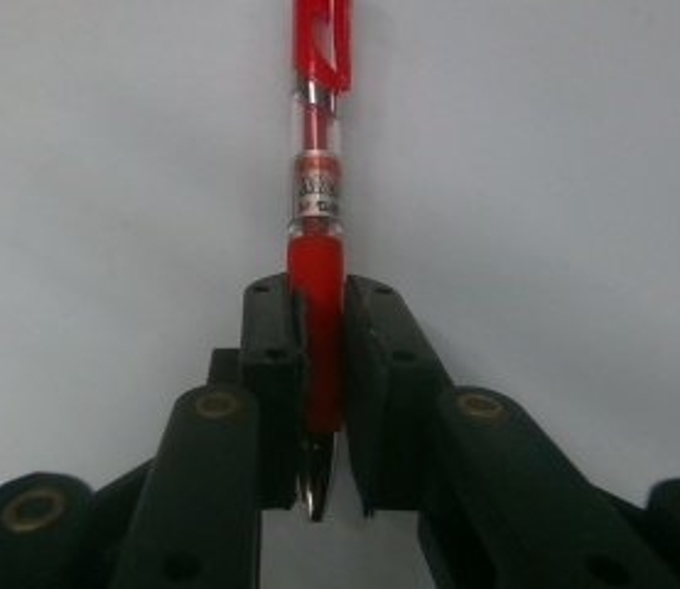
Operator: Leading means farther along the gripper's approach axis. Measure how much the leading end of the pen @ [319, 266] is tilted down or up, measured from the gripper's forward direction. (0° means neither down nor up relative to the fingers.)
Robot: 61 degrees up
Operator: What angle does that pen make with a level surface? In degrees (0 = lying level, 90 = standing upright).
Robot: 6 degrees
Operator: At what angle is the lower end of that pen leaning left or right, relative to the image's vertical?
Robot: 1 degree right
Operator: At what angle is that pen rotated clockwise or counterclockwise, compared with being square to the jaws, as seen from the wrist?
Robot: 0 degrees
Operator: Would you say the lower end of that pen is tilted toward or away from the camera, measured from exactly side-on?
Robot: toward
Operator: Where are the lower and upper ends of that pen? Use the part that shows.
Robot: [324, 519] and [313, 0]
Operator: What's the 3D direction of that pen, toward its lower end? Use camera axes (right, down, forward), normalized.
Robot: [0.03, 0.98, -0.20]
